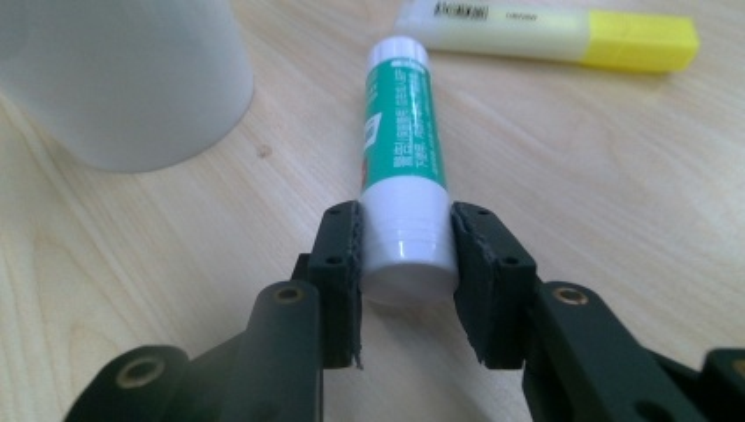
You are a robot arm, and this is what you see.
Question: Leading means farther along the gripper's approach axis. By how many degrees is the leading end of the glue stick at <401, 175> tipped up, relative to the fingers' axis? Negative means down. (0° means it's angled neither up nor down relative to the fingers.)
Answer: 38

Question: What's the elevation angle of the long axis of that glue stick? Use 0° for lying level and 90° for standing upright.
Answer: 2 degrees

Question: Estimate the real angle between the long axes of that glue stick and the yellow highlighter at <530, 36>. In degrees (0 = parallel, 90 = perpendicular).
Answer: 78 degrees

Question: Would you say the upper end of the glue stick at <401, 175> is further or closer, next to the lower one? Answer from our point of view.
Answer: further

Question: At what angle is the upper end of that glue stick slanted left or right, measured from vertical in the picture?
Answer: 4 degrees left

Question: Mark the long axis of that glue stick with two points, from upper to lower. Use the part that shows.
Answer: <392, 37> and <410, 305>

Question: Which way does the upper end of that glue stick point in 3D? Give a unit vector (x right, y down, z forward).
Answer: x=-0.01, y=-0.83, z=0.56

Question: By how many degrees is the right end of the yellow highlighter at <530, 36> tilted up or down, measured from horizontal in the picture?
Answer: 2 degrees down

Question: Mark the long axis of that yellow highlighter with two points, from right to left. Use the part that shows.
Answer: <700, 42> and <395, 31>

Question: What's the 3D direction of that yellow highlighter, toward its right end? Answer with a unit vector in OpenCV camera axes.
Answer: x=0.98, y=0.12, z=-0.17

